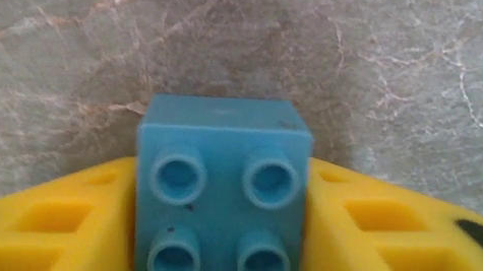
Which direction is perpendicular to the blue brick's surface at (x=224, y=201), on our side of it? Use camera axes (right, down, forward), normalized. x=0.14, y=0.31, z=-0.94
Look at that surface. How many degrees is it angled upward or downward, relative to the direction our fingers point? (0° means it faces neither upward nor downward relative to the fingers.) 23° up
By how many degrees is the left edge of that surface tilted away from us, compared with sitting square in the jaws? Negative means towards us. -5
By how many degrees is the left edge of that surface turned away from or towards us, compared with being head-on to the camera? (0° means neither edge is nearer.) 6° towards
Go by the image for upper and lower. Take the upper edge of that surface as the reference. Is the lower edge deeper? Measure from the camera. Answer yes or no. yes
